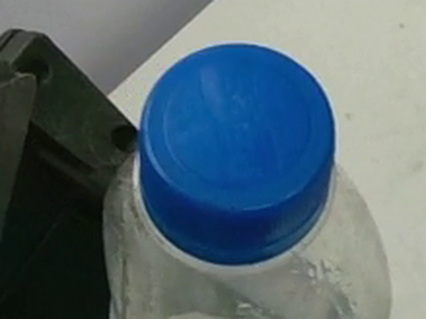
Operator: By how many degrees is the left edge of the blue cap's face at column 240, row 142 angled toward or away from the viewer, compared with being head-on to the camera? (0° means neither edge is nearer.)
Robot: 6° away.
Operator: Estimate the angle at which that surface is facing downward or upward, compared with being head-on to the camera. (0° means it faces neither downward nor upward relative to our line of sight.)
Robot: 14° up.
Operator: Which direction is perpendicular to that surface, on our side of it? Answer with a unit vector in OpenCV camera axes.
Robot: x=-0.13, y=-0.22, z=-0.97
